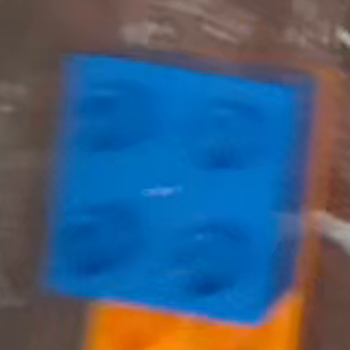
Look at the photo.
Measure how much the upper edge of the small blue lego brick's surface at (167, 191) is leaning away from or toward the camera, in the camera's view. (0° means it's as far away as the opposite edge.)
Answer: toward by 10°
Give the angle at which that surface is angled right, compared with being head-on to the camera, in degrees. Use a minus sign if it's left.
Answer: -19
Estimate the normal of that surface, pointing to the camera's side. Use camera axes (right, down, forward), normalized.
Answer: x=-0.32, y=0.16, z=-0.93
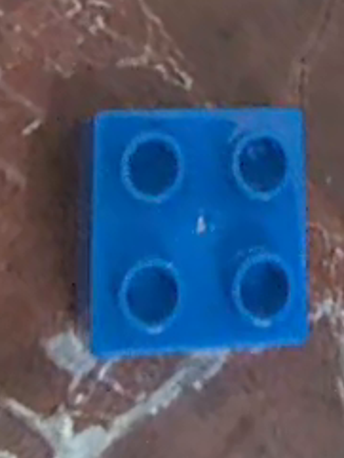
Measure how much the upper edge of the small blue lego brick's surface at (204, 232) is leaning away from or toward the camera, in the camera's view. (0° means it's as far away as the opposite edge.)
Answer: toward by 1°
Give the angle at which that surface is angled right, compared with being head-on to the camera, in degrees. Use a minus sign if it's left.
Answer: 13
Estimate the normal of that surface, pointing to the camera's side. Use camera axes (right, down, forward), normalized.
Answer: x=0.21, y=0.02, z=-0.98
